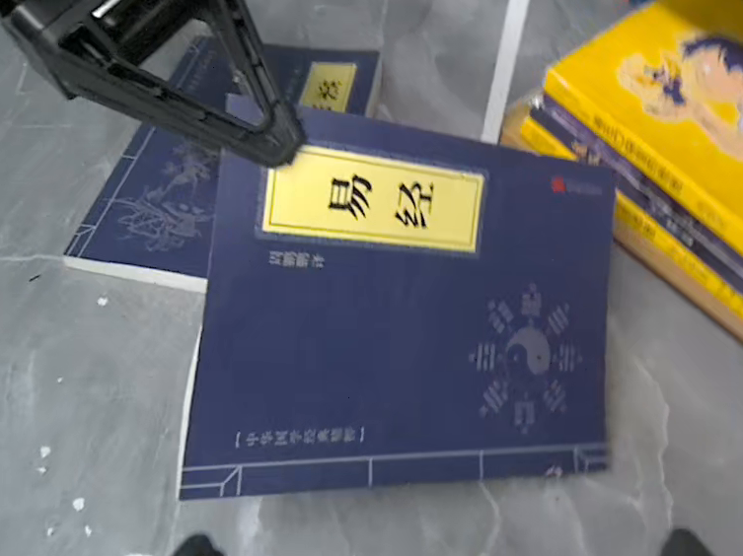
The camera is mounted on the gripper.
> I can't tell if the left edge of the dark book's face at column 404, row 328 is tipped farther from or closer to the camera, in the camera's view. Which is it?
closer
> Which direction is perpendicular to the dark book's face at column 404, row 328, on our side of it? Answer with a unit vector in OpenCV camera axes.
(0.25, -0.02, -0.97)
